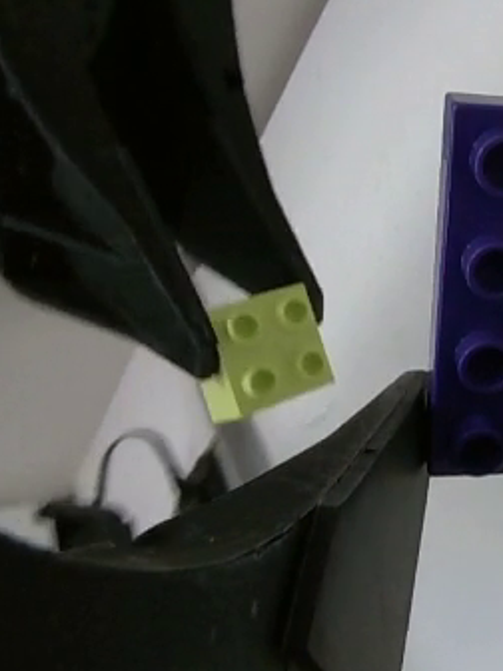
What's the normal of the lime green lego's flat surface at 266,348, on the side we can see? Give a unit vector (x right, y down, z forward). x=0.17, y=-0.11, z=-0.98
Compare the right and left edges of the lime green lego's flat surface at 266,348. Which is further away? The right edge.
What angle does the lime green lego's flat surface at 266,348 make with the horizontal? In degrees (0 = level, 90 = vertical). 73 degrees.
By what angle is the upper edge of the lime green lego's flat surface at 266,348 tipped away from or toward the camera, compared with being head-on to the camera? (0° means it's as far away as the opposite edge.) Away from the camera by 5 degrees.
